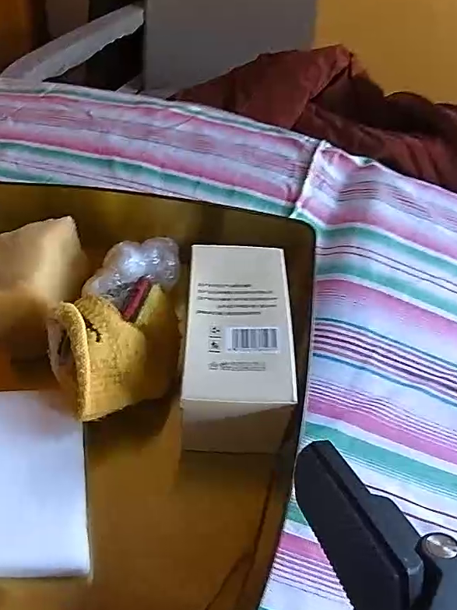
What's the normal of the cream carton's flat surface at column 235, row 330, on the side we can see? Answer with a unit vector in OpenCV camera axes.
x=0.04, y=-0.66, z=-0.75
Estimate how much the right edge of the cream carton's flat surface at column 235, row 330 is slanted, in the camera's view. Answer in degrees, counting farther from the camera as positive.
4
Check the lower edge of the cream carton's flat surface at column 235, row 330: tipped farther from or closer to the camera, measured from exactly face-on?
closer
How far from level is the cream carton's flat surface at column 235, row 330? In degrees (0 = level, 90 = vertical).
2 degrees
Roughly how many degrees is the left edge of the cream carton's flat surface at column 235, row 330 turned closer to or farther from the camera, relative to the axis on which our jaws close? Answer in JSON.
{"direction": "farther", "degrees": 9}
